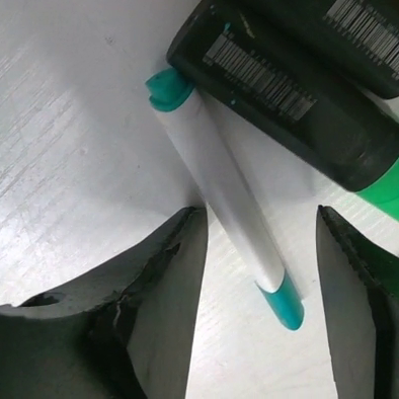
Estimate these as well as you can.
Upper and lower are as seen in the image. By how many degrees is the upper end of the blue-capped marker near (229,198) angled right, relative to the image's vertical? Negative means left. -29
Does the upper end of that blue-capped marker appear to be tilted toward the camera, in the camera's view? yep
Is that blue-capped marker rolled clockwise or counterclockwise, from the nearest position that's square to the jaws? counterclockwise
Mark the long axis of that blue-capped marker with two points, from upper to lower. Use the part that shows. (159,72) and (301,326)
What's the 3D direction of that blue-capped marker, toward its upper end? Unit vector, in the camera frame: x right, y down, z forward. (-0.42, -0.69, -0.59)
